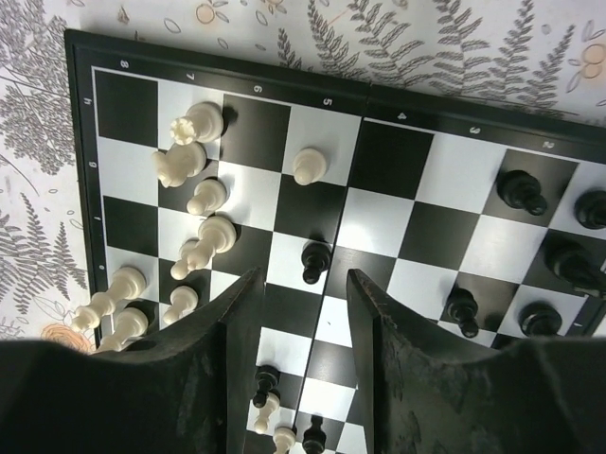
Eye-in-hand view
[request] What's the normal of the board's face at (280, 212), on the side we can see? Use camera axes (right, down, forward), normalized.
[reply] x=-0.15, y=0.39, z=-0.91
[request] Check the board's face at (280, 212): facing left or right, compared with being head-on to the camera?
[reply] Left
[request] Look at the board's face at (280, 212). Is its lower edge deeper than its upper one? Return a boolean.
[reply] True
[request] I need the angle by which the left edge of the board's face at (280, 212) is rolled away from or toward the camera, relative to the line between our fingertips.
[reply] 8 deg away
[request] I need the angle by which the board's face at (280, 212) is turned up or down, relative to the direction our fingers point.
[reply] 26 deg up
